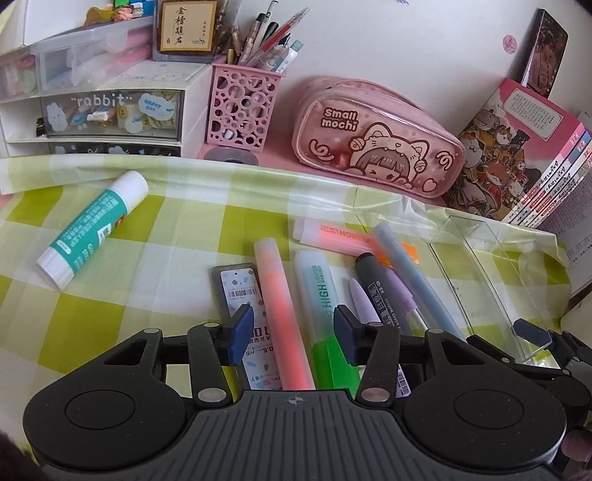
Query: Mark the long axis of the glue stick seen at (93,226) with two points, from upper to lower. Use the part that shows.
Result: (142,176) and (50,280)
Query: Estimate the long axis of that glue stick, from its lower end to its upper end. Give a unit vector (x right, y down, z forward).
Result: x=0.25, y=-0.68, z=0.69
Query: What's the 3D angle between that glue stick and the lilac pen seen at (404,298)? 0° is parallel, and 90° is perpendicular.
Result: 43°
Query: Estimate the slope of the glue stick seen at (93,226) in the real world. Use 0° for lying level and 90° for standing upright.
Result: 1°
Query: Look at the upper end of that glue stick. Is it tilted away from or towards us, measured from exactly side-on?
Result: away
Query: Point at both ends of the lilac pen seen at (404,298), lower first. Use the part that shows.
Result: (423,333) and (385,263)
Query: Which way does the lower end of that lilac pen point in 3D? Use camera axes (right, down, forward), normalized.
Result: x=0.42, y=0.82, z=-0.40
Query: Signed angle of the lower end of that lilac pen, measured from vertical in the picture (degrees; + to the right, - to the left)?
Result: 29
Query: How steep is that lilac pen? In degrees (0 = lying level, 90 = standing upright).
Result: 9°
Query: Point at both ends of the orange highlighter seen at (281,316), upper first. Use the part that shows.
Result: (264,238) and (300,393)
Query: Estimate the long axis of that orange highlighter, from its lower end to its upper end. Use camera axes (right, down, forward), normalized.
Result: x=-0.23, y=-0.71, z=0.66
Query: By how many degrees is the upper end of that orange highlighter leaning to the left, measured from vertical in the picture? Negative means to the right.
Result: 13
